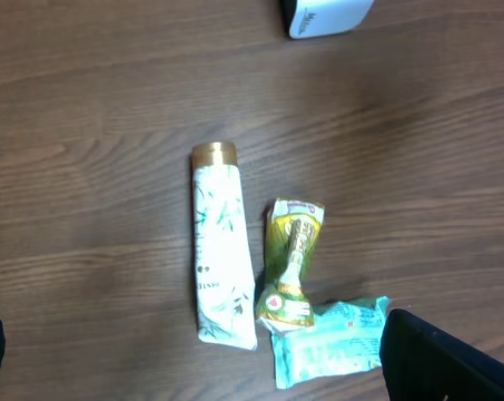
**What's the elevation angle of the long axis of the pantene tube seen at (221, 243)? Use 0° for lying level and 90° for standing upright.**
0 degrees

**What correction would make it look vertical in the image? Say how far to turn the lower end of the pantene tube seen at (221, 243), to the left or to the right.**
turn it 4 degrees to the left

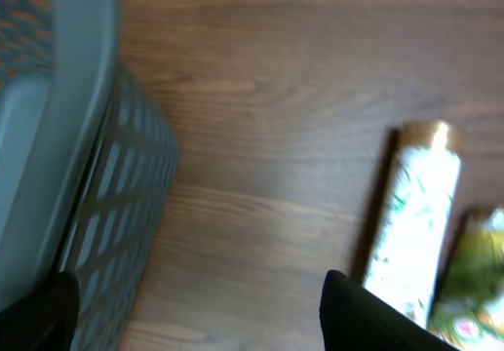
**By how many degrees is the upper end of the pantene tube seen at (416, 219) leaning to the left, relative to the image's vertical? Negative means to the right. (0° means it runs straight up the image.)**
-13

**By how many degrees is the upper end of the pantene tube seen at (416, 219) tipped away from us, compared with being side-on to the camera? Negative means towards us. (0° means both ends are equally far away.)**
-2

